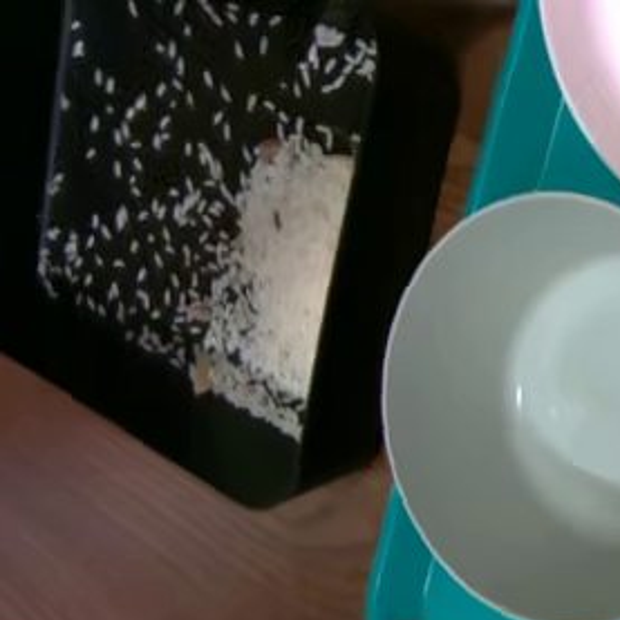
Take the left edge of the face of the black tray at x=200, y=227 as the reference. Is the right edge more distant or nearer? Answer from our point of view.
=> Nearer
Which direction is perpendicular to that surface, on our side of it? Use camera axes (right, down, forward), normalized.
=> [-0.79, -0.01, -0.61]
